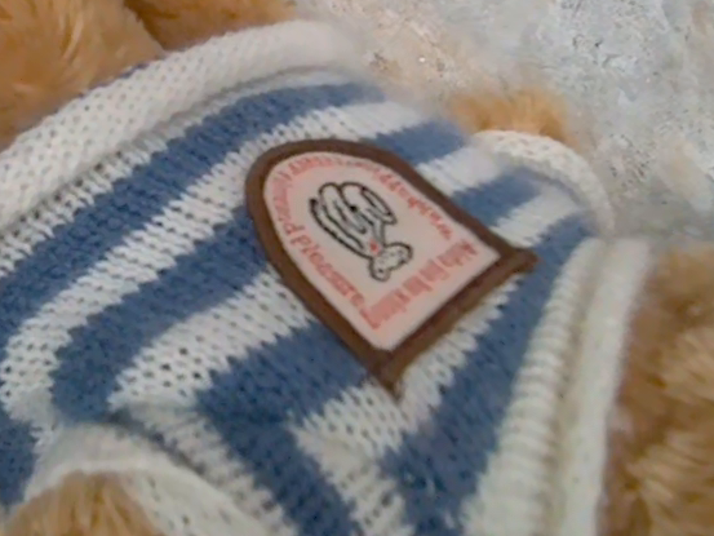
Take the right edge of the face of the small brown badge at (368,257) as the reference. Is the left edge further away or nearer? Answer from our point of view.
Nearer
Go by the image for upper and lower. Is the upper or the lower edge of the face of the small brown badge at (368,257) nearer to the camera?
Lower
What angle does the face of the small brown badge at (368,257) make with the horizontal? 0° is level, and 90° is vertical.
22 deg
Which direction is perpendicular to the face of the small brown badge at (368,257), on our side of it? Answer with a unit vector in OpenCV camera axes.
(0.41, -0.57, -0.71)
